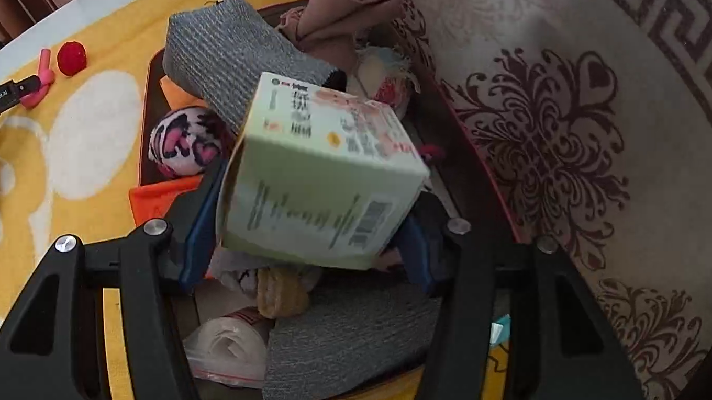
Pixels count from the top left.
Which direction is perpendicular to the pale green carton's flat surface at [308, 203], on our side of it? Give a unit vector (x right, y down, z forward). x=0.13, y=0.63, z=-0.76
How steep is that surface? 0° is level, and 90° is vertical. 58 deg.
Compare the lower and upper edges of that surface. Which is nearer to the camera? The upper edge.
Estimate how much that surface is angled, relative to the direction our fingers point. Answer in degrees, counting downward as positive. 3
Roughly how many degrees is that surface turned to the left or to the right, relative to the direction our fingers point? 0 deg.
